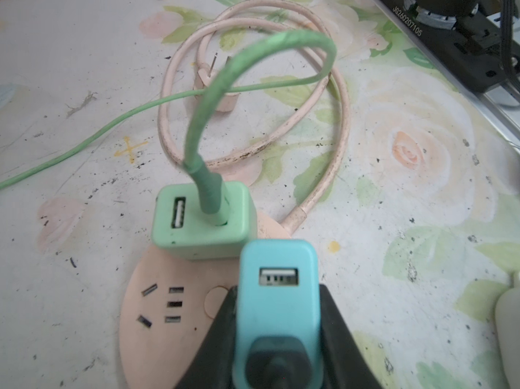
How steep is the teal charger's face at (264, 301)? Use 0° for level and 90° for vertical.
2°
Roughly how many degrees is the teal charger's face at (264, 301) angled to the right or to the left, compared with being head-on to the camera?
2° left
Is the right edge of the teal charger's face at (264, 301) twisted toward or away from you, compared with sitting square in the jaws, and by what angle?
0°
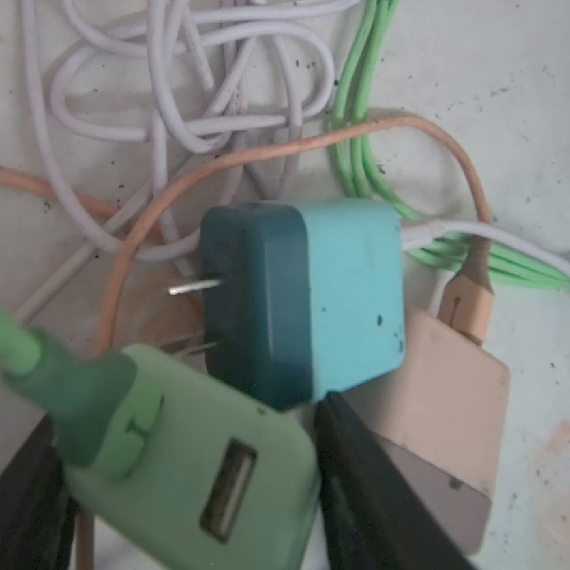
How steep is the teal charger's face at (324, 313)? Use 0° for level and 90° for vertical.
13°
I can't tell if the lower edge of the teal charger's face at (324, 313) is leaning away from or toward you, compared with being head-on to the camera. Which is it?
Away
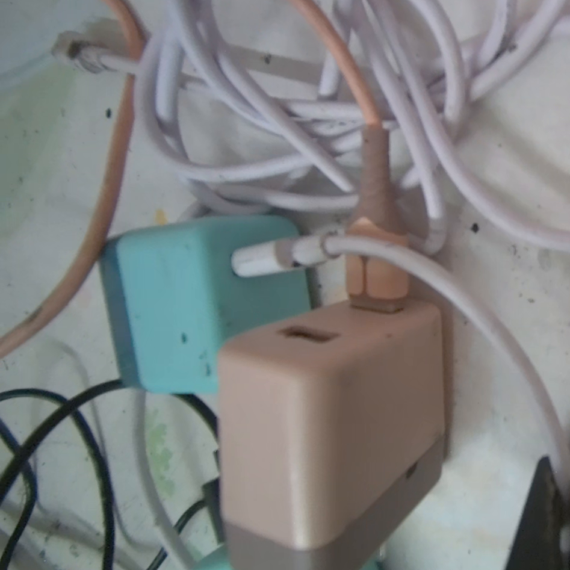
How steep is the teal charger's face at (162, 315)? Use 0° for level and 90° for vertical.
2°
